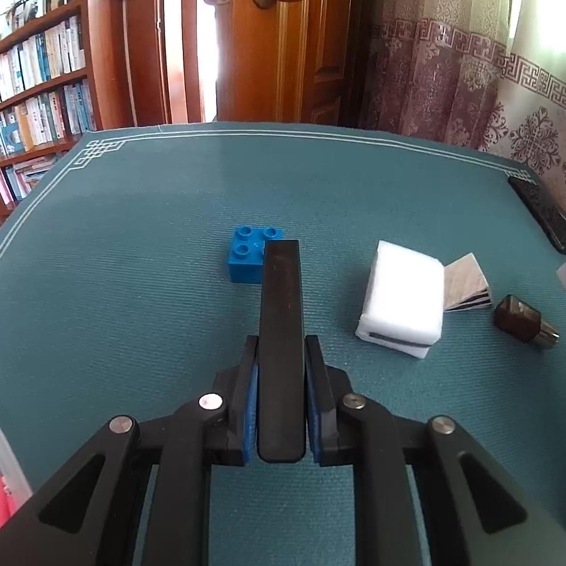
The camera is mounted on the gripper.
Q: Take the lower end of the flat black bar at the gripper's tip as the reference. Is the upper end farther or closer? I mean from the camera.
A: farther
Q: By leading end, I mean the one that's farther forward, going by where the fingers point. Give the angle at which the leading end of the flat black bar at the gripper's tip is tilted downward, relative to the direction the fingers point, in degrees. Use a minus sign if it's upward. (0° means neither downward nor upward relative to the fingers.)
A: -37
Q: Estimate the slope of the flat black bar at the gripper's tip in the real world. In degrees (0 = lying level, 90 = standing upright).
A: 3 deg
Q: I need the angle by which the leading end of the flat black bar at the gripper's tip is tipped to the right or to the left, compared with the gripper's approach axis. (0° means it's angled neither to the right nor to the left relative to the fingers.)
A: 1 deg to the right
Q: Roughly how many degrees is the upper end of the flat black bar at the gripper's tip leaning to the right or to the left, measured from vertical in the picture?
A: 0 deg
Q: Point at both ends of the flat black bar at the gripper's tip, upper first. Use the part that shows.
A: (282,239) and (282,463)
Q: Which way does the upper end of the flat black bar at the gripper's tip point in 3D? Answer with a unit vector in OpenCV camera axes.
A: x=0.00, y=-0.81, z=0.58
